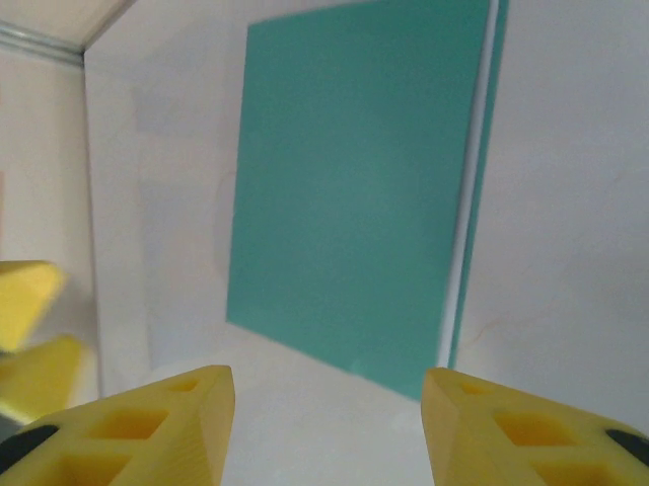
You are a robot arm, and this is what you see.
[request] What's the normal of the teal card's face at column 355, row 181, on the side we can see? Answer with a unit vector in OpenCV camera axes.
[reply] x=-0.65, y=0.02, z=-0.76
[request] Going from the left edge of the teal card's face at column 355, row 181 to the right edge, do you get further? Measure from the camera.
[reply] Nope
